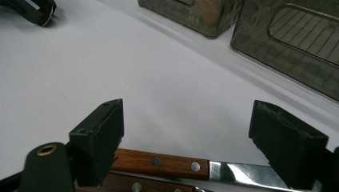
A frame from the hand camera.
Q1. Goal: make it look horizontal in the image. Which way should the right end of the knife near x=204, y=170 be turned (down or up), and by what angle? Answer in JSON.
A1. {"turn": "up", "degrees": 7}

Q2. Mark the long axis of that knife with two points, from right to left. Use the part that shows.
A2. x=320, y=184 and x=113, y=158

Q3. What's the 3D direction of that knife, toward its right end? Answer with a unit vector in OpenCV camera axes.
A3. x=0.99, y=0.10, z=-0.05

